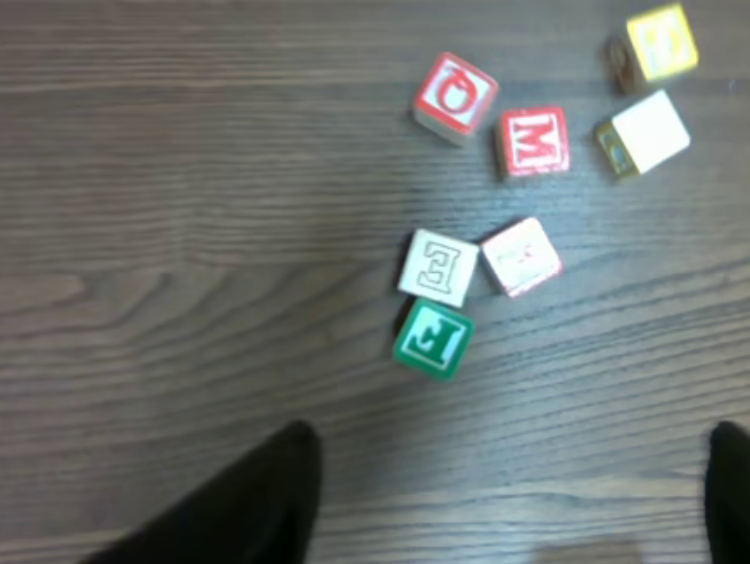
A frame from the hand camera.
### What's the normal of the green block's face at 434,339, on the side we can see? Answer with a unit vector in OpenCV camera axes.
[-0.12, 0.04, -0.99]

